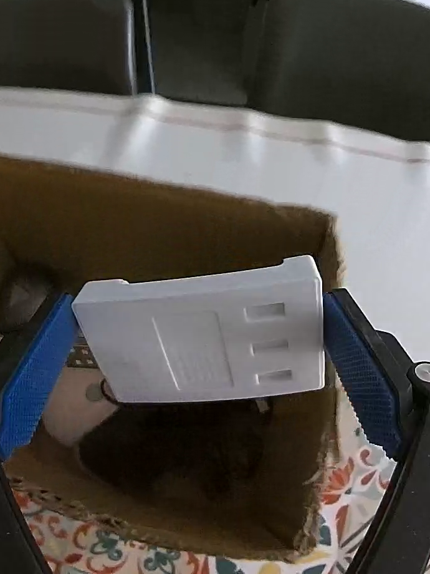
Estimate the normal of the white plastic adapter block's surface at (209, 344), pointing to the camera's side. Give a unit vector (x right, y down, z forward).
(-0.04, 0.55, -0.83)
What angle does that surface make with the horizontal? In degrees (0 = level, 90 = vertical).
60°
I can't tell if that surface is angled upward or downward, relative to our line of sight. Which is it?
Downward
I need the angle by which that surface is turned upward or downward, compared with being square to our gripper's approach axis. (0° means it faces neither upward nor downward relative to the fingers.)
Downward by 5°
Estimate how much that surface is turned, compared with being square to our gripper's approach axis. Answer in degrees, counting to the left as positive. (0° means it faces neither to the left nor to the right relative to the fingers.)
5
